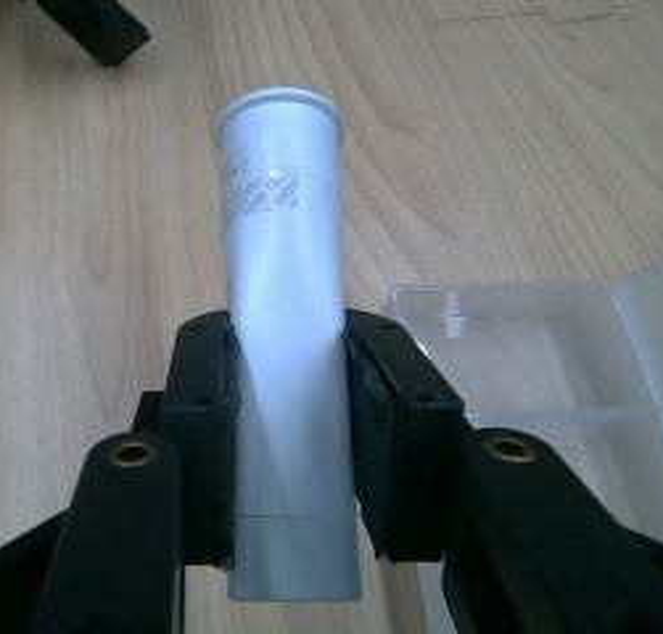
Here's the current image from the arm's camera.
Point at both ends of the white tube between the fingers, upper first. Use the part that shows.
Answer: (277, 88) and (301, 601)
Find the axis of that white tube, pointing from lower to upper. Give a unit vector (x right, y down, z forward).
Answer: [-0.06, -0.97, 0.25]
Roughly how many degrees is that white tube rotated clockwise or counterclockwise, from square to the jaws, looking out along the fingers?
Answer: CCW by 2°
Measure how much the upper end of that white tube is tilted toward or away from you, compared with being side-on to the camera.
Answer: away by 15°
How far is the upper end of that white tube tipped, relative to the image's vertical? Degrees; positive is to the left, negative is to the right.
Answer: 3
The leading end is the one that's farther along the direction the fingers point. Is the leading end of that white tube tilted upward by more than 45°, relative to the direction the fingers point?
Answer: yes
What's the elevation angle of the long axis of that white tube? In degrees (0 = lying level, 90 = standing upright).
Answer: 13°
